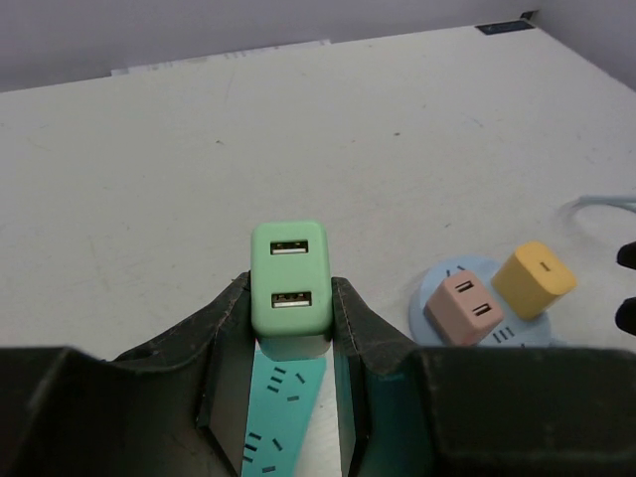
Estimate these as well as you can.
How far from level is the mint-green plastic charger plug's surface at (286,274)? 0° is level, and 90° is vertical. 10 degrees
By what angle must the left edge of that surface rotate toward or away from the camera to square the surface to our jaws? Turn it 1 degree away from the camera
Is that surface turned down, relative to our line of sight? No
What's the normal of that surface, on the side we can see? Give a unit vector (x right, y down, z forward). x=0.02, y=-0.46, z=-0.89
